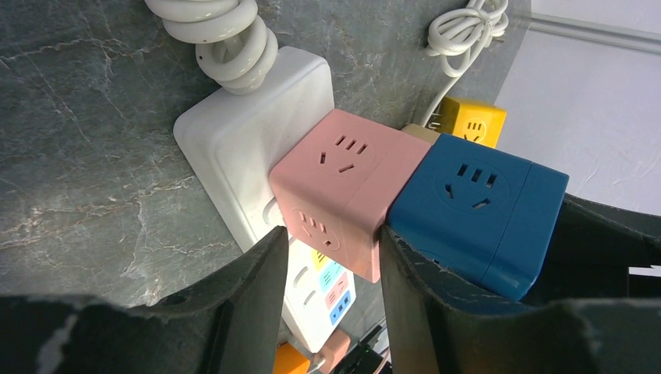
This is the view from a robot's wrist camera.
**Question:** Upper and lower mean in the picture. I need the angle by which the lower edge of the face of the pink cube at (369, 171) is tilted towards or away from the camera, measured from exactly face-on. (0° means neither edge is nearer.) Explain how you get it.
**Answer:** Normal (right, down, forward): [-0.18, -0.61, -0.77]
Result: towards by 41°

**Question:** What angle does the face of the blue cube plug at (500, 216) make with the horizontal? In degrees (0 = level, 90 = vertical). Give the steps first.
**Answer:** Normal (right, down, forward): [-0.10, -0.61, -0.79]
Up: [0.79, 0.41, -0.46]
Result: 89°

